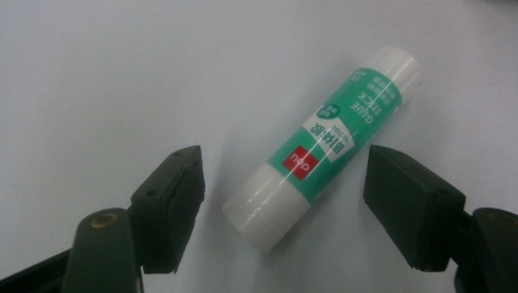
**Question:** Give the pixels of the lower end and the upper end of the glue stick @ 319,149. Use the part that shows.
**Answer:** 241,234 and 407,53

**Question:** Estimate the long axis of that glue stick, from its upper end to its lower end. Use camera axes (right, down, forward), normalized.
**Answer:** (-0.68, 0.73, -0.05)

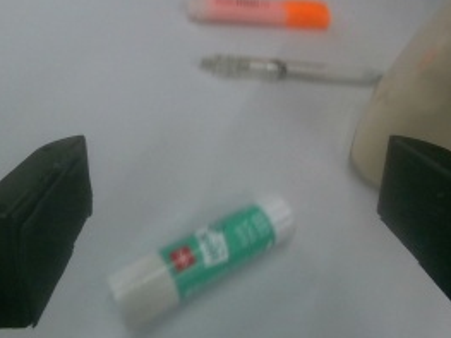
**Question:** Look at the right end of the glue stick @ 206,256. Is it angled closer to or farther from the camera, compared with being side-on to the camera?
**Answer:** Farther.

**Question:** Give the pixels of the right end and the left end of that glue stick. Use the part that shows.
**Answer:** 290,209 and 117,305

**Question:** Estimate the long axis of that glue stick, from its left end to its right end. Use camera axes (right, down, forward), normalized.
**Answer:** (0.85, -0.41, 0.32)

